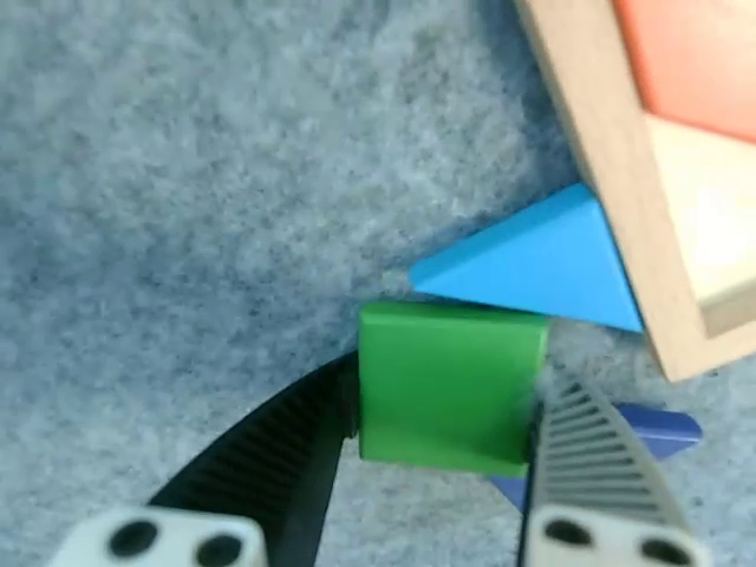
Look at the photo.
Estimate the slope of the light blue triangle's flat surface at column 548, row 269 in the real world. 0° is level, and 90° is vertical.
2 degrees
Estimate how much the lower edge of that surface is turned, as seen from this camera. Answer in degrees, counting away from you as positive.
35
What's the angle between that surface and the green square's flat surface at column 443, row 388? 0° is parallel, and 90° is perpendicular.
8 degrees
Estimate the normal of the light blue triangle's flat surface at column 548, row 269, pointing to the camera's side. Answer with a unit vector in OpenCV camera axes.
[0.02, 0.57, -0.82]
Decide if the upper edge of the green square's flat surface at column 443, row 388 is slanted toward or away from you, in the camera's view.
Toward me
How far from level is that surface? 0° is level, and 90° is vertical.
10 degrees
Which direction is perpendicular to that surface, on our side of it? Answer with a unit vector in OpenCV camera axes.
[-0.10, 0.51, -0.86]
